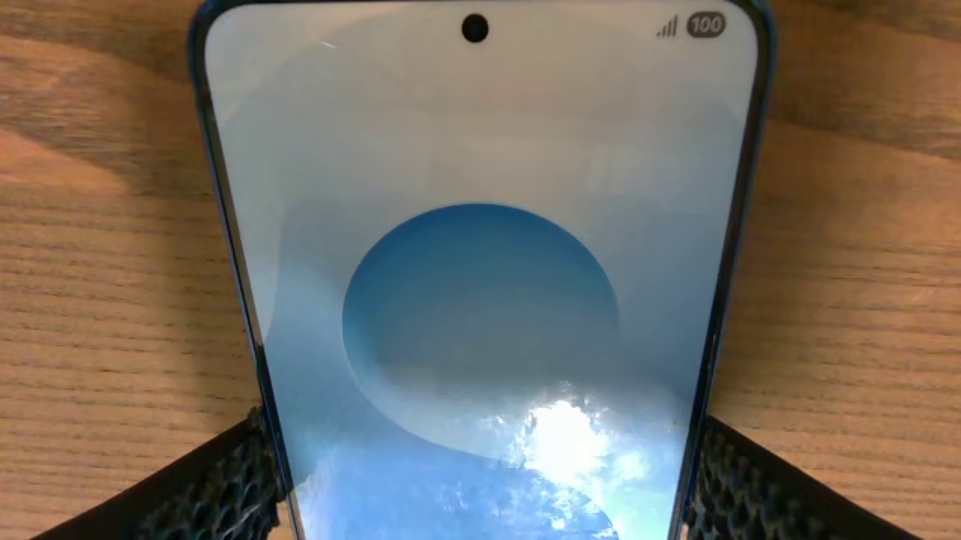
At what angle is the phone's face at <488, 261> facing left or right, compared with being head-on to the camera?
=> left by 1 deg
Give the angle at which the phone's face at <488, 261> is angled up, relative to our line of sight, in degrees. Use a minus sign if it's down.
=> -20
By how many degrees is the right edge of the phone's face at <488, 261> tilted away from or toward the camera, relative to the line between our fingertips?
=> toward the camera by 1 deg
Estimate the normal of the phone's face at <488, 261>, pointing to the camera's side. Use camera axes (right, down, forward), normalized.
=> [-0.03, 0.35, -0.94]
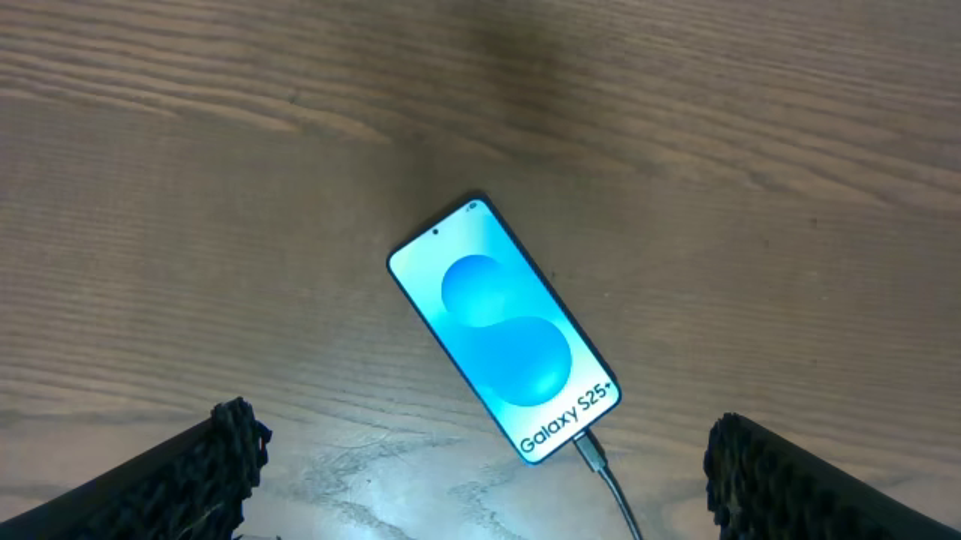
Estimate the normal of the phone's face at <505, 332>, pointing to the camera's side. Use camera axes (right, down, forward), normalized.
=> [0.04, -0.07, -1.00]
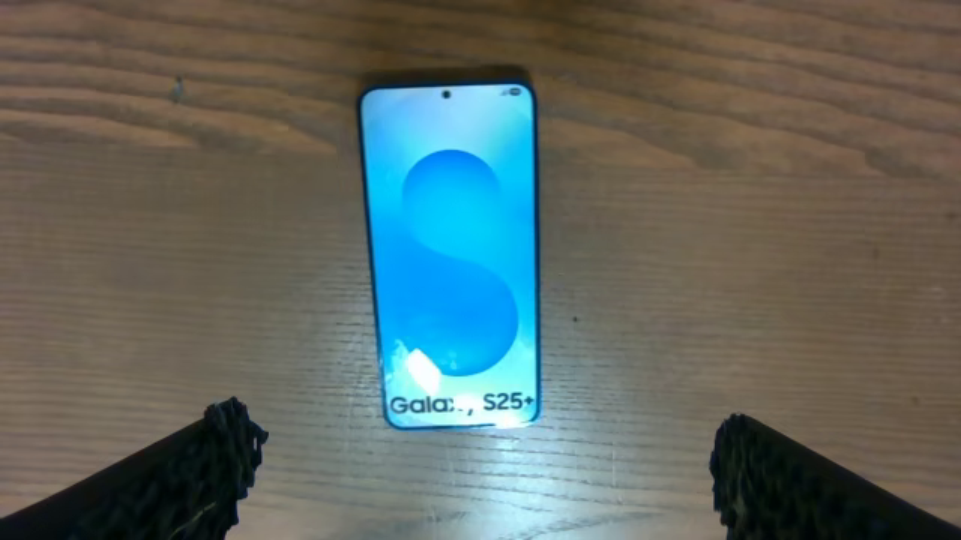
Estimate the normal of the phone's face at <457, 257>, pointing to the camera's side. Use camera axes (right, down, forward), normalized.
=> [0.02, 0.22, -0.97]
